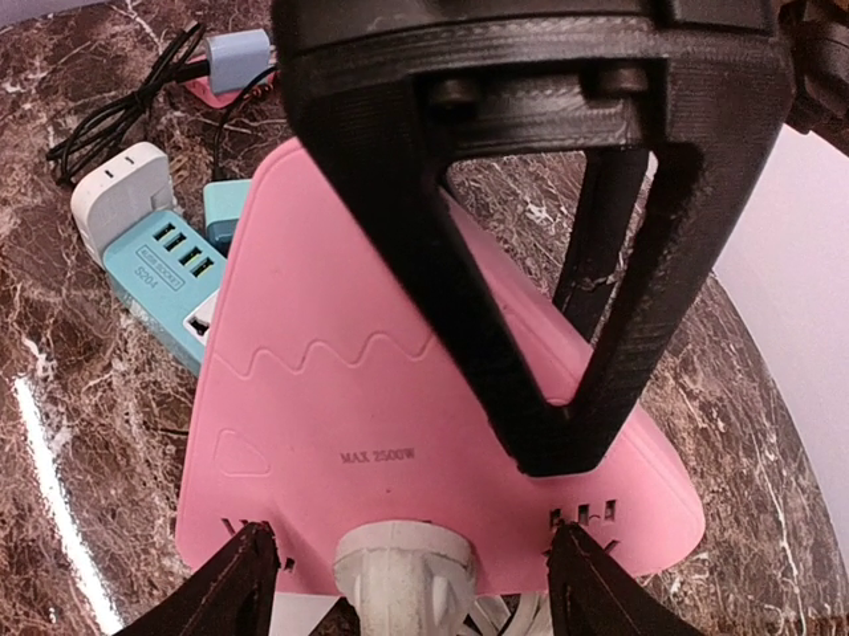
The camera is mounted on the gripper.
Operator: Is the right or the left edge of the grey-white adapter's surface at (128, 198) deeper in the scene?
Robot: The right edge.
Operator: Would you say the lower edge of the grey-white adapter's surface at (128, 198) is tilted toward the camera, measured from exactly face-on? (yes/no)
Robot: No.
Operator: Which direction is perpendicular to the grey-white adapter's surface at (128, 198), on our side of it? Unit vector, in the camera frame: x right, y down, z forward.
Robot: [0.80, 0.59, -0.08]
